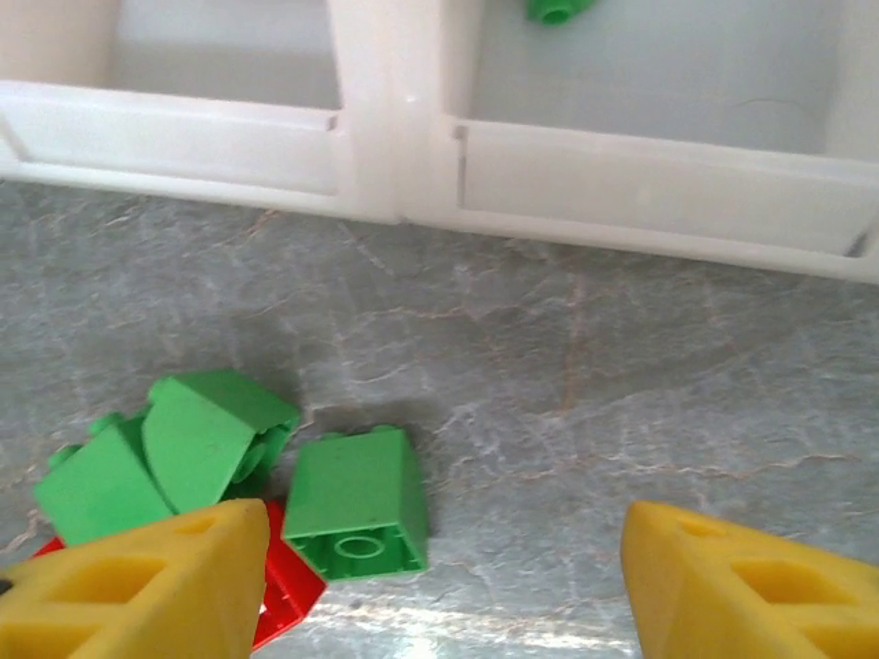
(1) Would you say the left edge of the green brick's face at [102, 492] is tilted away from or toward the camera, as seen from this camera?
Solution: away from the camera
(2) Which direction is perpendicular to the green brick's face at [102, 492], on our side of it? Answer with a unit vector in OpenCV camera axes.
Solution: (-0.15, 0.00, -0.99)
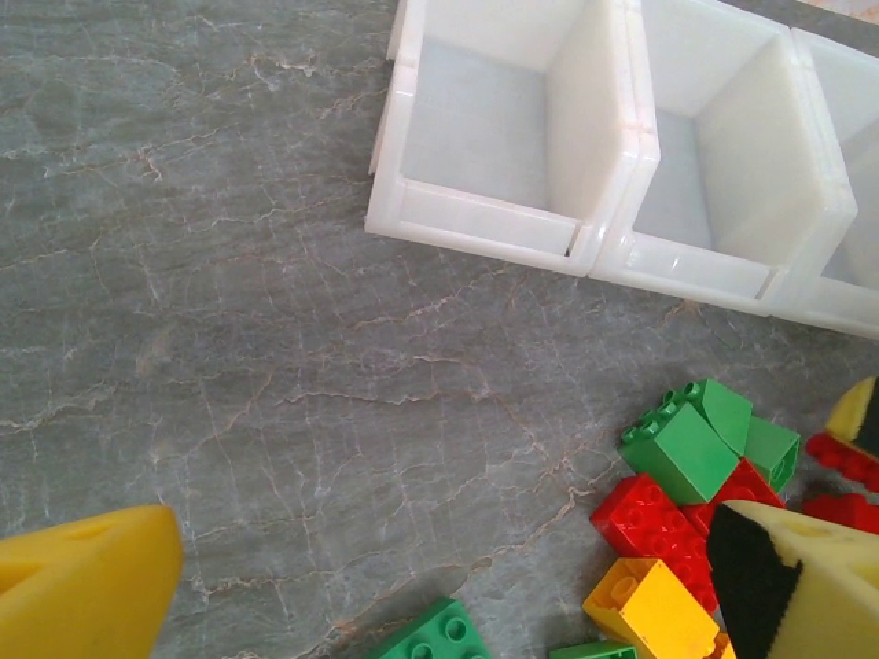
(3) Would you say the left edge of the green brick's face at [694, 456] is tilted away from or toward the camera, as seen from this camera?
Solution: toward the camera
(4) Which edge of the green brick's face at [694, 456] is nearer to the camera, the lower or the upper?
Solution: the lower edge
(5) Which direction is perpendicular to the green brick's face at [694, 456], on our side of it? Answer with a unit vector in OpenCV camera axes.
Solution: (0.26, -0.37, -0.89)
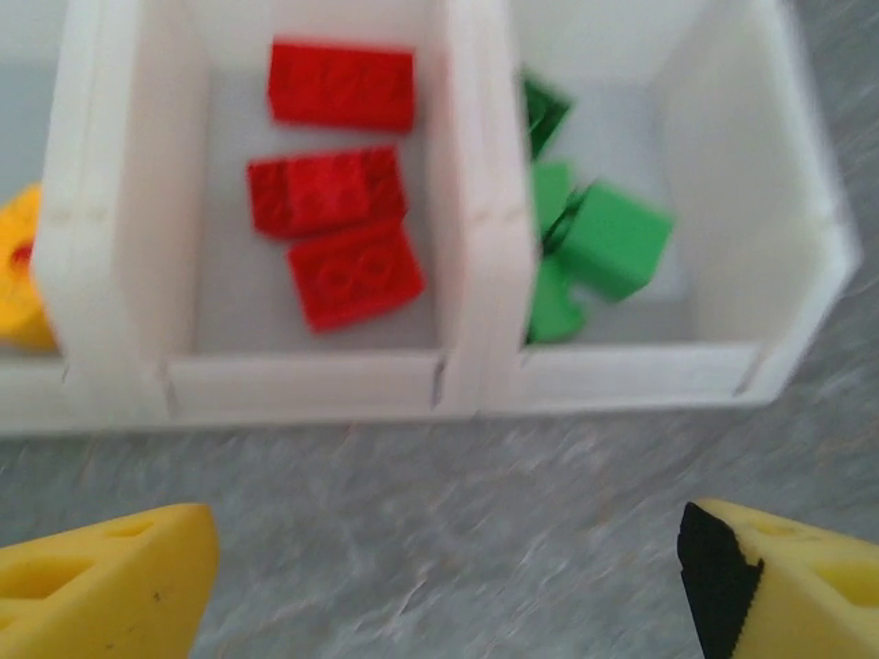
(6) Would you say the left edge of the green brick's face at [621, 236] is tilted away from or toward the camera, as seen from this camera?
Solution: toward the camera
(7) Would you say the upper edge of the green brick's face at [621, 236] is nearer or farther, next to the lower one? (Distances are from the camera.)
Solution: farther
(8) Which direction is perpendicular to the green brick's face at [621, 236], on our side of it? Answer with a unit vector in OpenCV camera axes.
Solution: (0.14, -0.20, -0.97)
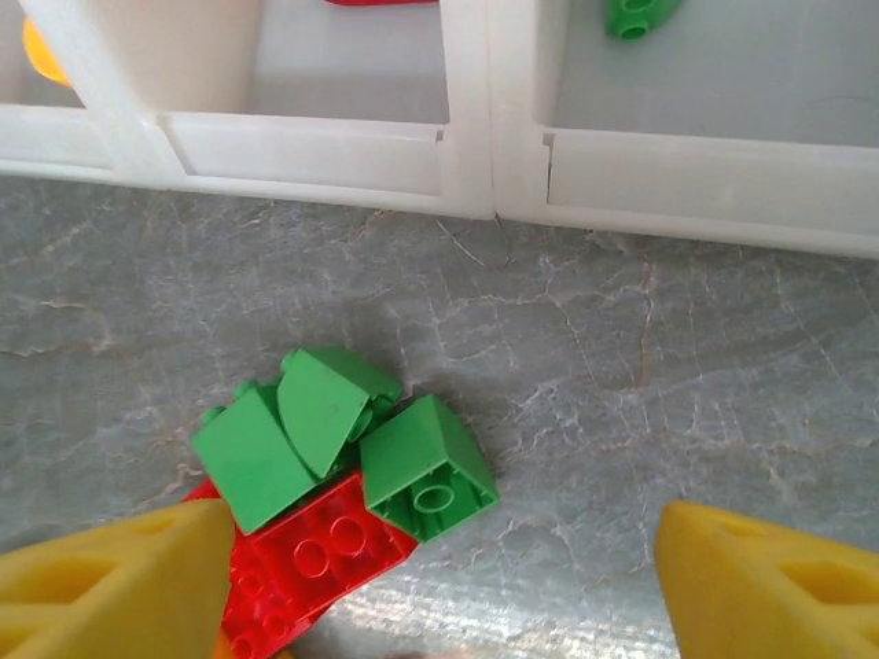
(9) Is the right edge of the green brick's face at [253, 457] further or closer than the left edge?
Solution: closer
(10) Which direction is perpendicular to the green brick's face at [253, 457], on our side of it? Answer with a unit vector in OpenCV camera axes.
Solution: (-0.28, -0.01, -0.96)
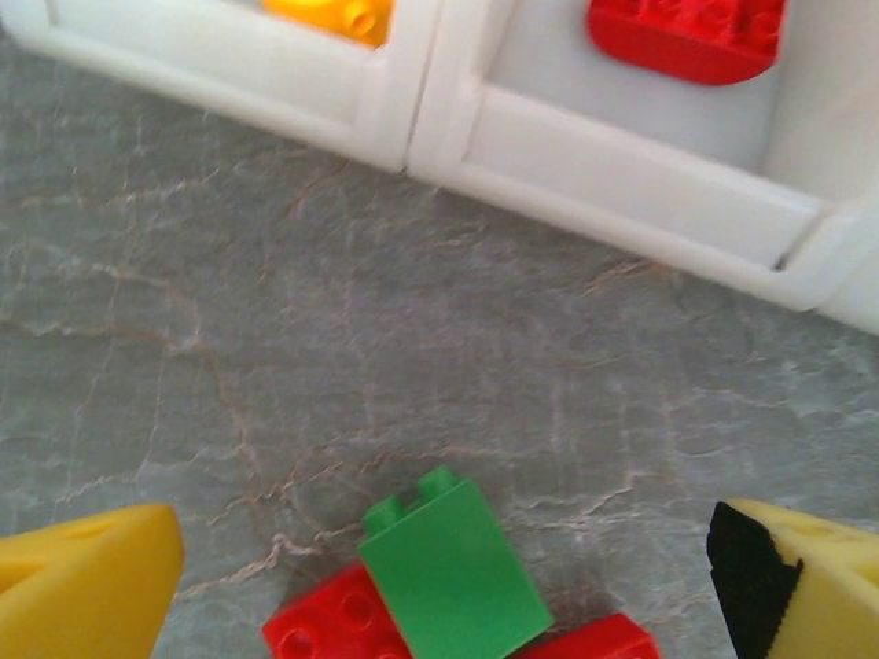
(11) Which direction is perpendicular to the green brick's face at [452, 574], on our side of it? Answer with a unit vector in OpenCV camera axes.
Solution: (0.03, -0.22, -0.98)
